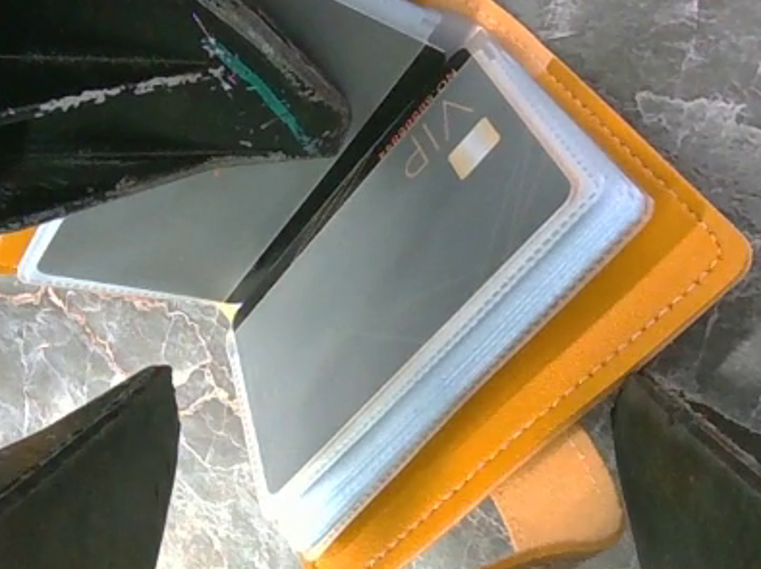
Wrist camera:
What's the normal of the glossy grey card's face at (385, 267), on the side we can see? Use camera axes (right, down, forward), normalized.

[-0.71, -0.36, -0.61]

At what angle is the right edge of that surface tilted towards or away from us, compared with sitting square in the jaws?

44° towards us.

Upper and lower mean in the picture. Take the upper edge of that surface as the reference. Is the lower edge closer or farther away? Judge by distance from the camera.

Closer.

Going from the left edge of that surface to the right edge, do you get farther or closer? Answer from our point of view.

Closer.

